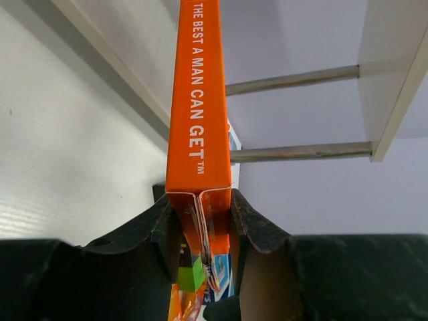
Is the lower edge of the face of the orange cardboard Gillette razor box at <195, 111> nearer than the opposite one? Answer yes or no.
yes
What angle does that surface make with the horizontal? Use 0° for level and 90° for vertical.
74°
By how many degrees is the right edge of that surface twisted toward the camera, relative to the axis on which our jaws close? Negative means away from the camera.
2
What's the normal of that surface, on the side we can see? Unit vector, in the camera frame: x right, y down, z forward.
x=-0.05, y=-0.51, z=-0.86
